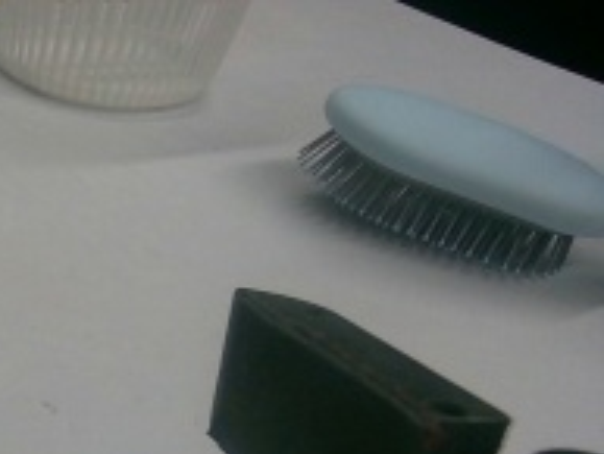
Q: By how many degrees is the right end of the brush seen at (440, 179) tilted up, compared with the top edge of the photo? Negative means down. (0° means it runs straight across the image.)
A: -23
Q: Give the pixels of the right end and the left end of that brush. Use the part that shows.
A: (592, 243) and (312, 123)
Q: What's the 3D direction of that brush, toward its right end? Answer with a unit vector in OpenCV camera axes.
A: x=0.87, y=0.50, z=-0.03
